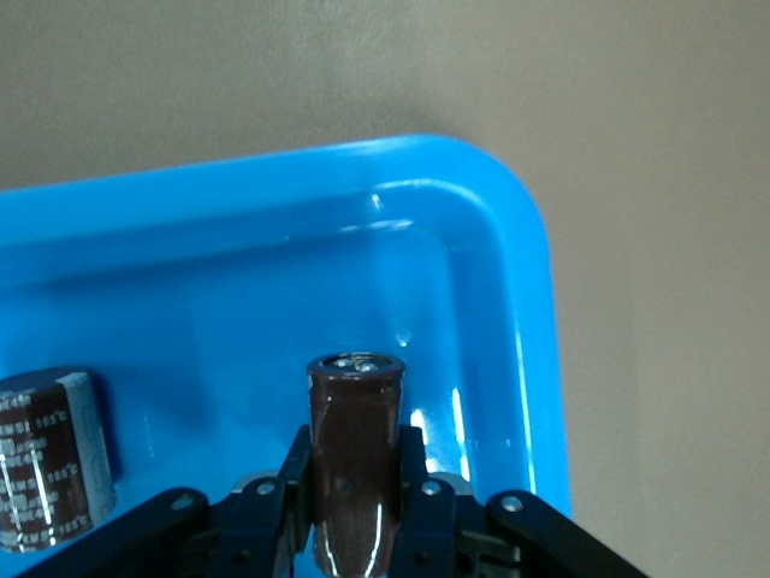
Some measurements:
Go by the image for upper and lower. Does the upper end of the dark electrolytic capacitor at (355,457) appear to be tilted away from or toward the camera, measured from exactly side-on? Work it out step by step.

Ends: upper (351,353); lower (359,577)
Axis, lower to upper (right, down, forward): [-0.03, -1.00, -0.08]
Result: toward

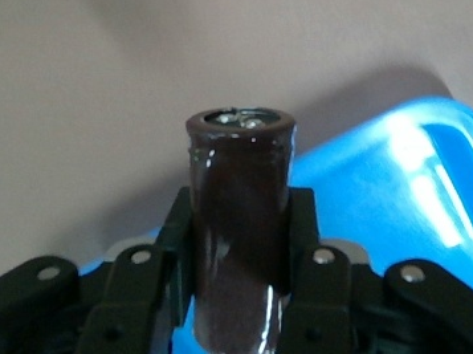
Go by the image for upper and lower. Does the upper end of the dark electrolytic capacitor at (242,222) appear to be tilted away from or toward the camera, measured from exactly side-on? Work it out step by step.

Ends: upper (249,108); lower (234,353)
Axis, lower to upper (right, down, forward): [0.05, -0.96, -0.29]
Result: toward

